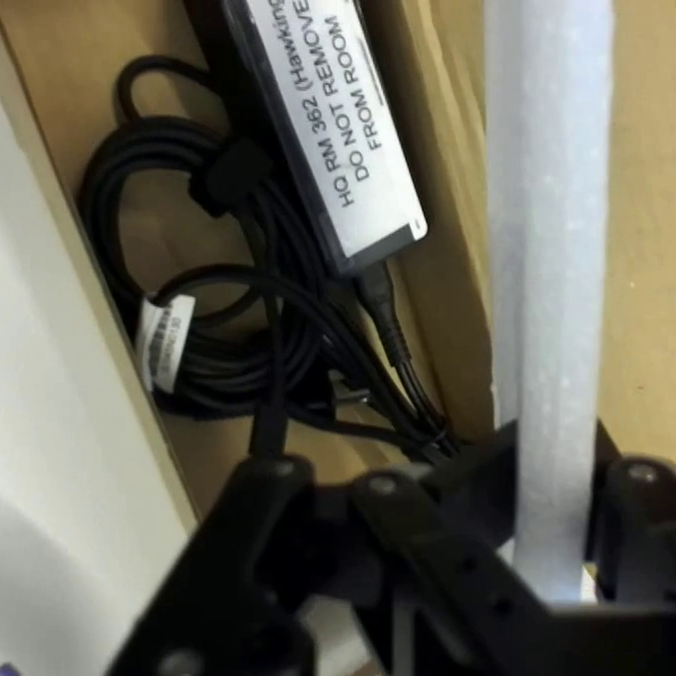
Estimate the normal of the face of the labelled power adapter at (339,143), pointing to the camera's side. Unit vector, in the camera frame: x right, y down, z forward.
(0.11, 0.22, -0.97)
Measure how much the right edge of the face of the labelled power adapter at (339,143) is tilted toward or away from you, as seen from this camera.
6° away
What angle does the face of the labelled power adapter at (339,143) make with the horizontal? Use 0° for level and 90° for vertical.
26°
